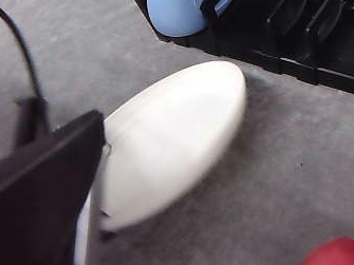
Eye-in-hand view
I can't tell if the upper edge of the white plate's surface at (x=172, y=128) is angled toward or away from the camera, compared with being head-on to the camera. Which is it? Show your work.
Normal (right, down, forward): (-0.34, -0.64, -0.69)
Result: away from the camera
